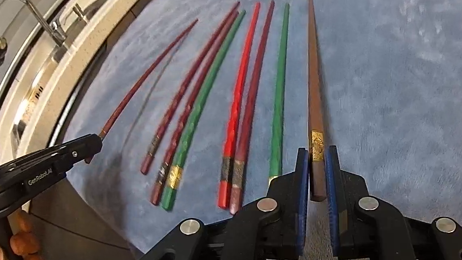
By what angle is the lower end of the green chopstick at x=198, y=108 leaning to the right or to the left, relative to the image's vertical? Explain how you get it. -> Ends: lower x=165, y=209; upper x=243, y=10
Result: 22° left.
